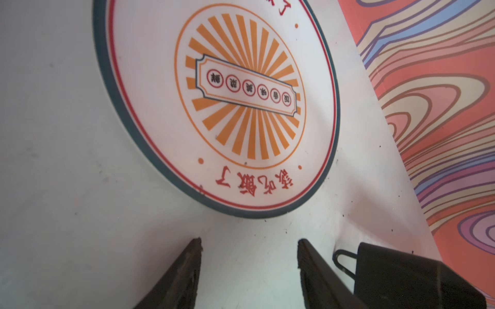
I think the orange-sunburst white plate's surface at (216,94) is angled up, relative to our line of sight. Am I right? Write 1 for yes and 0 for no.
1
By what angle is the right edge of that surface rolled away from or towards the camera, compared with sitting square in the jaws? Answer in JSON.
{"direction": "away", "degrees": 33}
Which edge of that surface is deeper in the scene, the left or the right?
The right edge.
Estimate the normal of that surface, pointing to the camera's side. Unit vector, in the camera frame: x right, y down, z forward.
[0.55, -0.11, -0.83]
